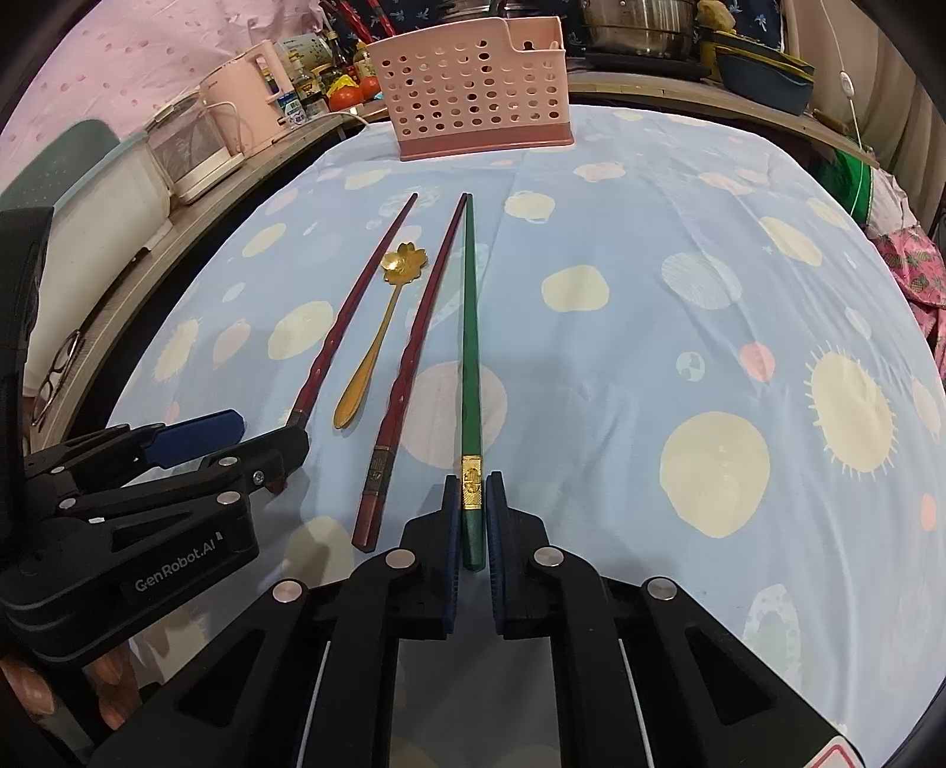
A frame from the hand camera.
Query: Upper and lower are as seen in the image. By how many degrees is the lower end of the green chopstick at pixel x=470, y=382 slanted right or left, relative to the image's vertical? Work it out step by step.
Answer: Ends: lower x=472, y=571; upper x=469, y=194
Result: 0 deg
